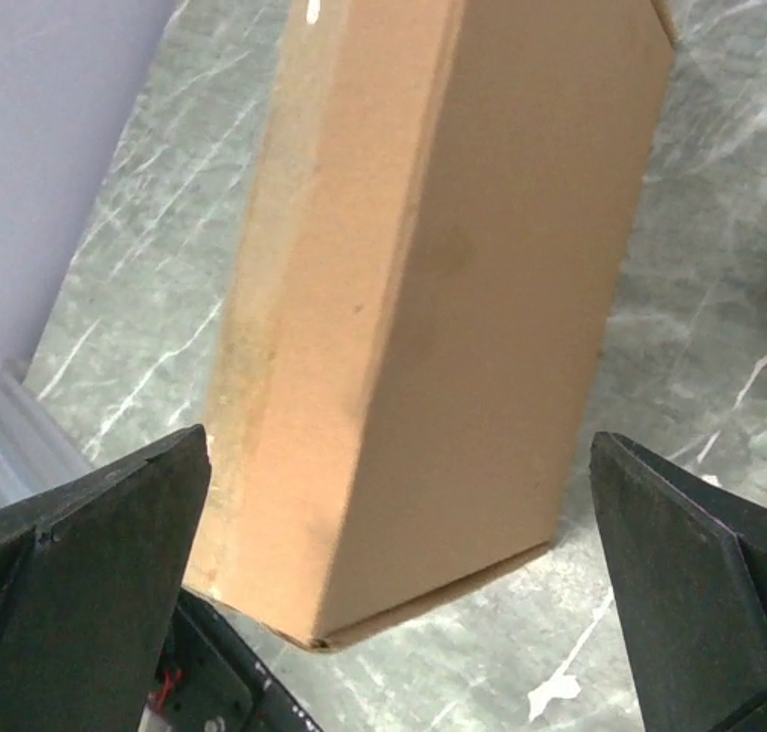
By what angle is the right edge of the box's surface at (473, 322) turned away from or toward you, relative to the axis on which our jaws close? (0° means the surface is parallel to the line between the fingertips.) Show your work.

Normal (right, down, forward): x=0.78, y=0.23, z=-0.58
Line between the fingertips: x=1.00, y=0.00, z=-0.07
Result: 55° away from me.

